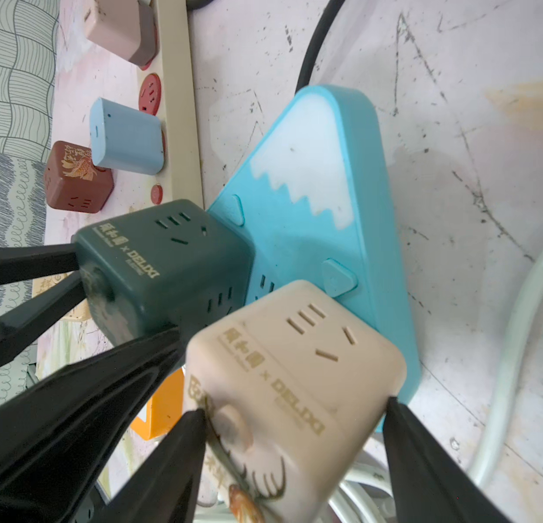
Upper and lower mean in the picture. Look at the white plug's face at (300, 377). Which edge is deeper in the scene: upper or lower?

Upper.

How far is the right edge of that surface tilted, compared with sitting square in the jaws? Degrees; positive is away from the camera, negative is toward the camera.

13

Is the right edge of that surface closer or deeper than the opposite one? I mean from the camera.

Deeper.

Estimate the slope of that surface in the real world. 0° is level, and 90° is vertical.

71°.

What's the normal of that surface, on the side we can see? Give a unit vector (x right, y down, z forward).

[0.19, -0.79, -0.59]

